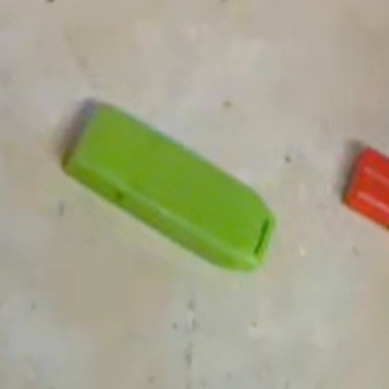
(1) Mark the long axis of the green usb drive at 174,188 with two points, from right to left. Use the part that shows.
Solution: 268,247 and 79,129
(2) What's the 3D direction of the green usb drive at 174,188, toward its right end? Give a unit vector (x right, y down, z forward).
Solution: (0.84, 0.51, 0.17)
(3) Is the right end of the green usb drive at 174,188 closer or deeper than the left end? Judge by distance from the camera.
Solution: deeper
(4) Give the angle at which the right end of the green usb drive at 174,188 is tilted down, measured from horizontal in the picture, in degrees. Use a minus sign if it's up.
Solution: 32
